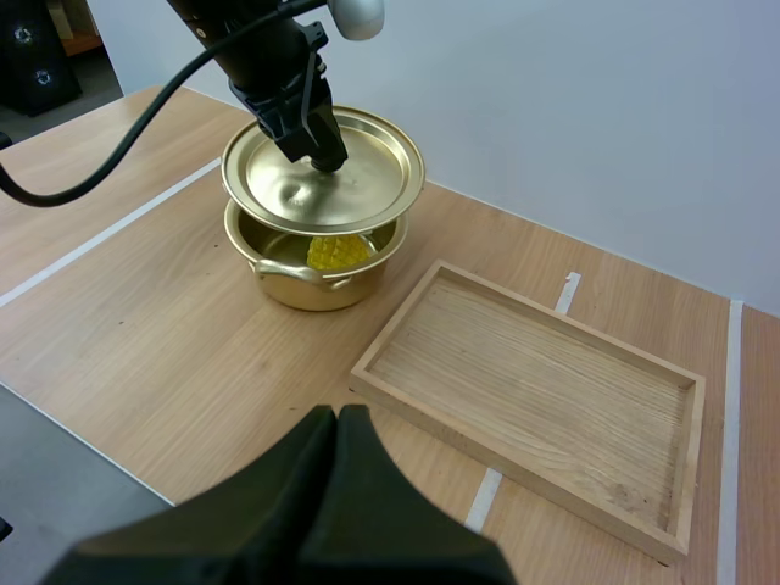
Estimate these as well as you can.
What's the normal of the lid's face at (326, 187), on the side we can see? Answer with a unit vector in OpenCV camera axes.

(0.12, -0.58, -0.81)

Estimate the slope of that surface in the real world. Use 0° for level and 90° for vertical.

7°

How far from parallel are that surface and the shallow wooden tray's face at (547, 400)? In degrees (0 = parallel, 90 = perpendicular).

7°

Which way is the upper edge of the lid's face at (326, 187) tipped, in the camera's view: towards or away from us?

away

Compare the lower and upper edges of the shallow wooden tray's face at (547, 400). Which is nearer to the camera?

lower

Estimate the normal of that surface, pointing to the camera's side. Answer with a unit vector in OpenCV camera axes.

(0.08, -0.67, -0.74)

